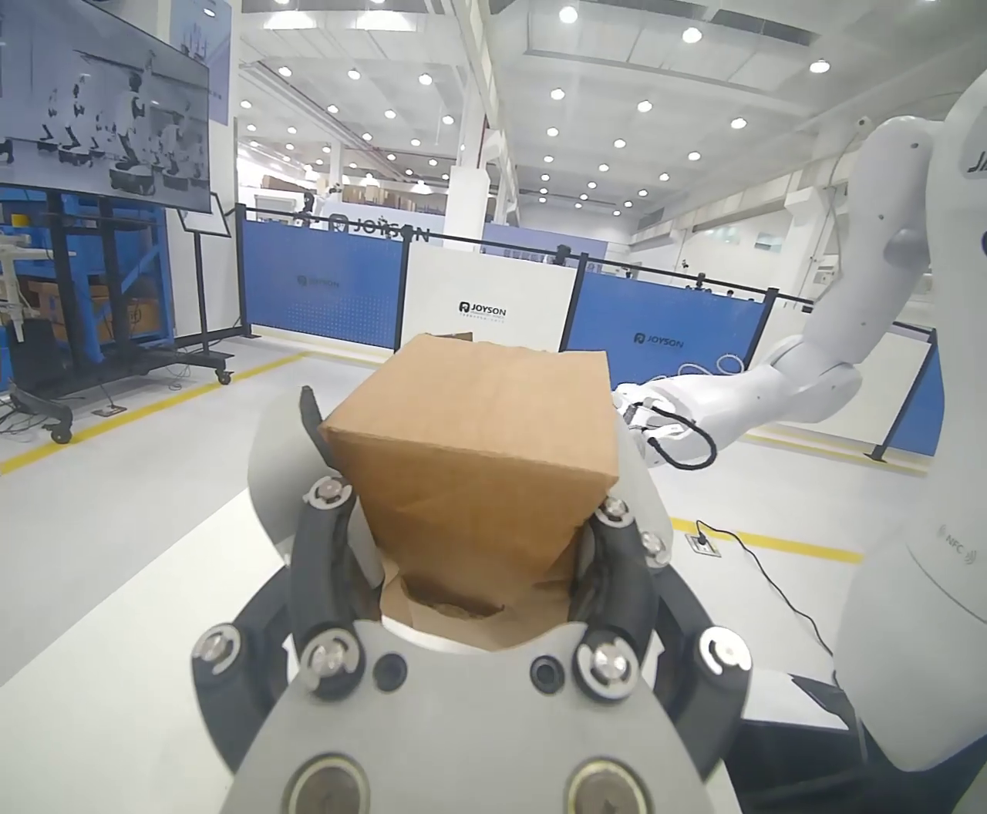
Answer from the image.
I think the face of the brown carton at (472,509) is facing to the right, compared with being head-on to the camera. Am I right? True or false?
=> False
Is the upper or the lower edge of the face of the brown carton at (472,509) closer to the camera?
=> The upper edge
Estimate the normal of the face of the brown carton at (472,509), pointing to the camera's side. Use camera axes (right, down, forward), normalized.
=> [-0.17, 0.51, -0.84]
